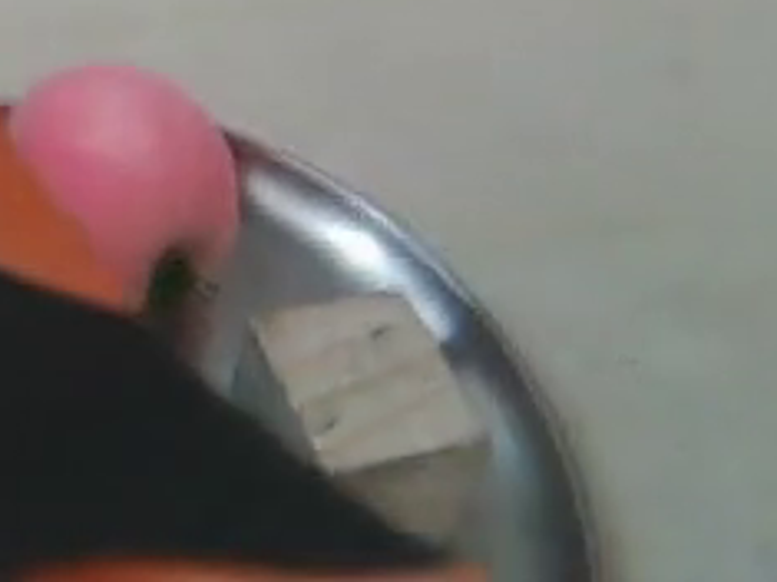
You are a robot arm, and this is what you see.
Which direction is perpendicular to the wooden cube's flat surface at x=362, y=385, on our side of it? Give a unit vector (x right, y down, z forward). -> (0.22, -0.65, -0.73)
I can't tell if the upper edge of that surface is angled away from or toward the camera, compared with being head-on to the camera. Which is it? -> Away from the camera
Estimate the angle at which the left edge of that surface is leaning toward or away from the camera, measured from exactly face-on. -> Toward the camera by 16°
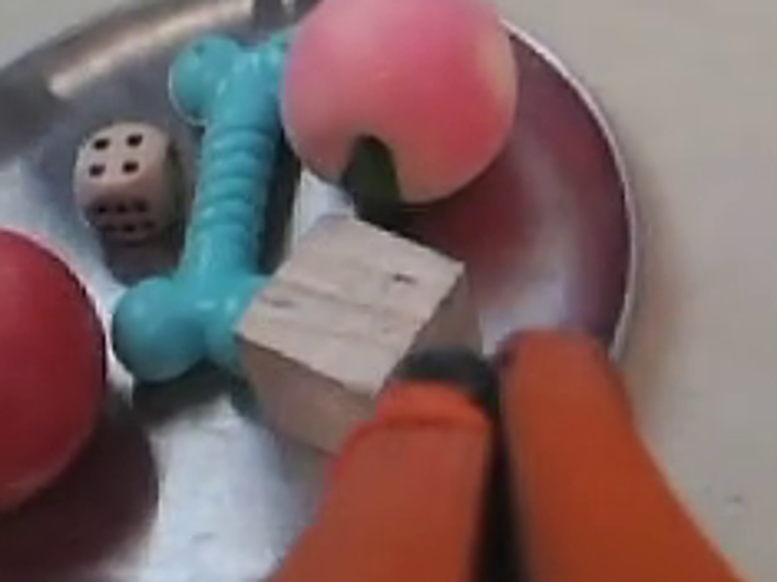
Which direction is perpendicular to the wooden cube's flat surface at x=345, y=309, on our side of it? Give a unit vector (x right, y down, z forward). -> (-0.16, -0.62, -0.76)
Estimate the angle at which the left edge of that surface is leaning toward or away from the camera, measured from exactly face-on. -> Away from the camera by 13°
